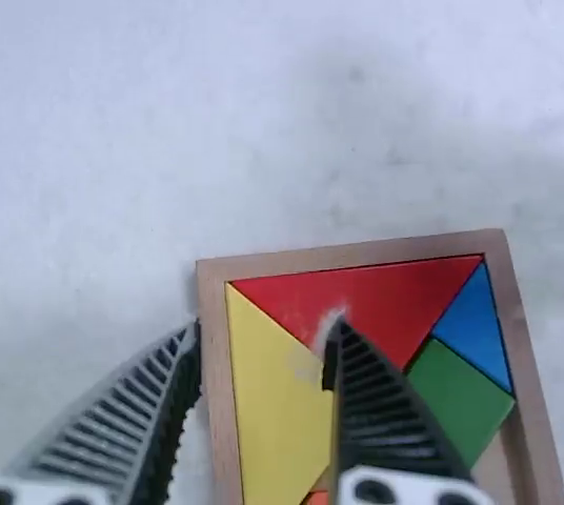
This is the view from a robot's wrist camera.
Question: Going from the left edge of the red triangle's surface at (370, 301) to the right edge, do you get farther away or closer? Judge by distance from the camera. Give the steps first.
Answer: Normal (right, down, forward): (0.09, -0.23, -0.97)
Result: farther away

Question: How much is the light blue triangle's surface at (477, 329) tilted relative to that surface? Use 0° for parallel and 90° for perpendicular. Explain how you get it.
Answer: Normal (right, down, forward): (0.10, -0.22, -0.97)
Other normal: (0.09, -0.23, -0.97)
Result: 1 degree

